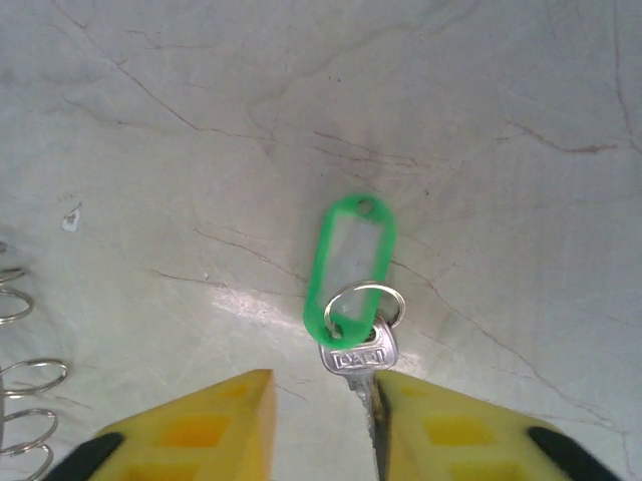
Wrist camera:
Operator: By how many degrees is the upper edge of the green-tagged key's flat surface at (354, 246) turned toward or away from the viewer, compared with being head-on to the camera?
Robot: 13° toward
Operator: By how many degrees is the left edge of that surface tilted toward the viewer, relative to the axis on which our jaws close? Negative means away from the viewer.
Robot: -7
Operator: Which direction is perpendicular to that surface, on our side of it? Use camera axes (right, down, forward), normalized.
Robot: [-0.12, 0.21, -0.97]
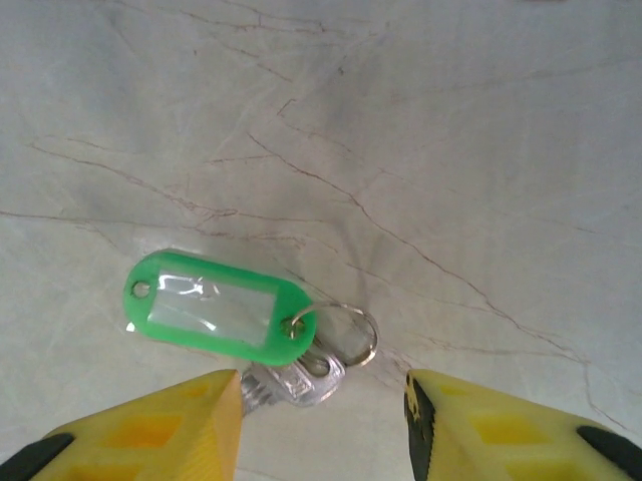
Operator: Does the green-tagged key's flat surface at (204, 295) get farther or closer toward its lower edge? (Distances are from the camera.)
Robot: farther
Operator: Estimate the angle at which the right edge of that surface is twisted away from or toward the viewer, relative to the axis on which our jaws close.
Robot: 2° toward
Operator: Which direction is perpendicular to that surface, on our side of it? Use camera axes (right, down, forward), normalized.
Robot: [-0.03, 0.35, -0.94]
